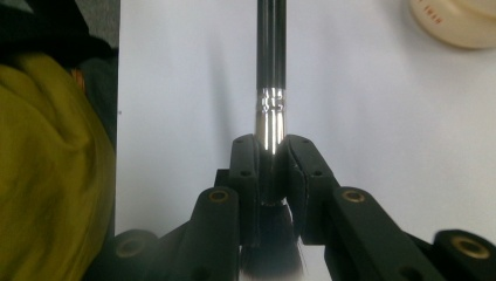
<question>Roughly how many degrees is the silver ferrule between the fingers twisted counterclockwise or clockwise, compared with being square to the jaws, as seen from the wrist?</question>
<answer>1° CW</answer>
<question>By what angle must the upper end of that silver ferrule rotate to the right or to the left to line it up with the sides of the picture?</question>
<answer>turn it 2° left</answer>
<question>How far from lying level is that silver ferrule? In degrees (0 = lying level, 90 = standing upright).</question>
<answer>29°</answer>
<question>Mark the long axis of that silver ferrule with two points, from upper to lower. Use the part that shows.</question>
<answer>(272, 88) and (269, 153)</answer>
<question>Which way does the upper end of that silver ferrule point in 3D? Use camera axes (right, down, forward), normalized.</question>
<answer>x=0.02, y=-0.98, z=-0.19</answer>
